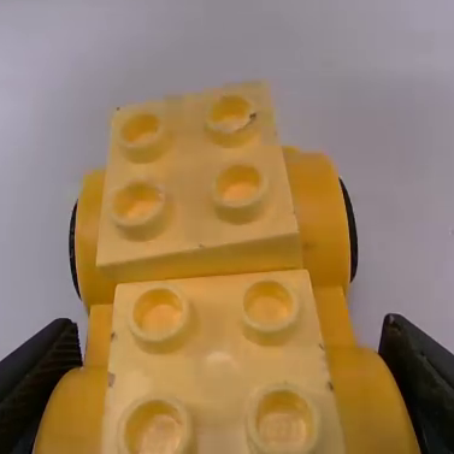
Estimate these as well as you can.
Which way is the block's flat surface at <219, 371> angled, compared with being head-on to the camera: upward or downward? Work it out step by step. Normal (right, down, forward): [-0.10, -0.55, -0.83]
Result: Upward
